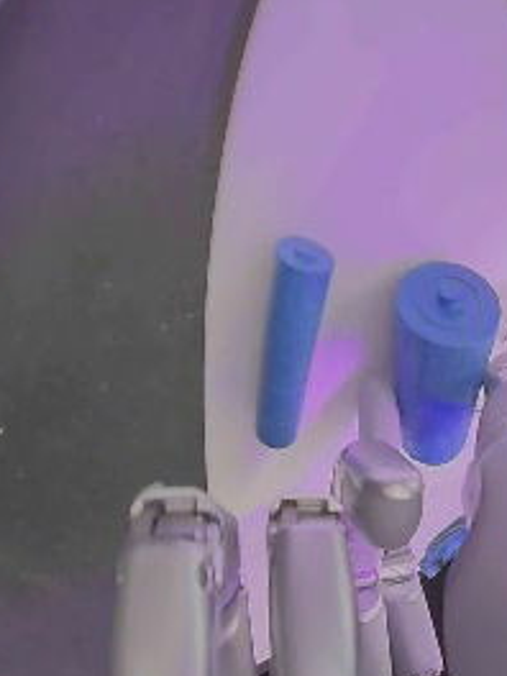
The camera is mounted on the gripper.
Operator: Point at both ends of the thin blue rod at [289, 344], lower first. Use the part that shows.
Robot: [275, 447] and [308, 240]
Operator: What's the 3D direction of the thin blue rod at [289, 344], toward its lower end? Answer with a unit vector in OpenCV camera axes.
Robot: (-0.09, 0.81, 0.58)
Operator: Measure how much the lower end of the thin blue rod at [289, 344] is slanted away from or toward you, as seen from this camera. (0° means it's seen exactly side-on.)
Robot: 38° away
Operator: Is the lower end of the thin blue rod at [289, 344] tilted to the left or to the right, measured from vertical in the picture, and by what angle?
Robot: 9° left
